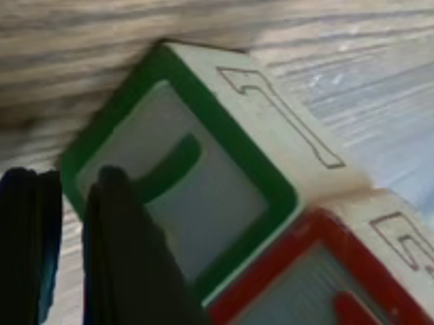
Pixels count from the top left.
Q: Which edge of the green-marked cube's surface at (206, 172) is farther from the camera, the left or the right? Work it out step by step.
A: Normal (right, down, forward): (-0.41, -0.03, -0.91)
Result: Left.
